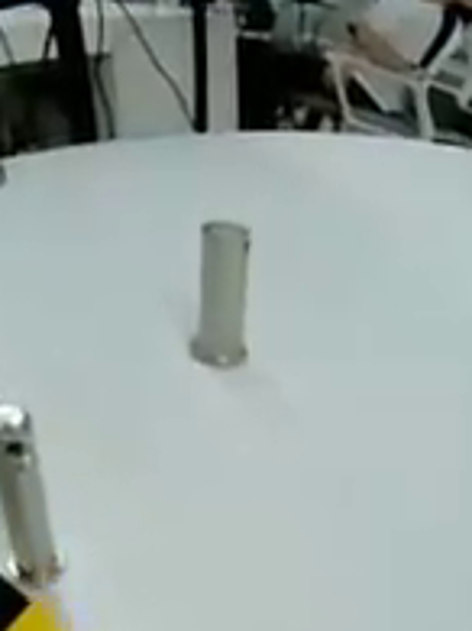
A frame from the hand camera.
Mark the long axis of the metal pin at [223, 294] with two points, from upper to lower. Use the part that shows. [226, 223] and [218, 365]
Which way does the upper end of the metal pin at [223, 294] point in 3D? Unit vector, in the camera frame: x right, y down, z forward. [0.09, -0.86, -0.49]
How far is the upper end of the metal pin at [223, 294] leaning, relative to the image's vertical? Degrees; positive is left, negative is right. -3
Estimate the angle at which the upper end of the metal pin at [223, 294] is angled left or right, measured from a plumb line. 0 deg
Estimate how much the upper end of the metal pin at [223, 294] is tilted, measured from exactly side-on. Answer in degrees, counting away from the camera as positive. -28
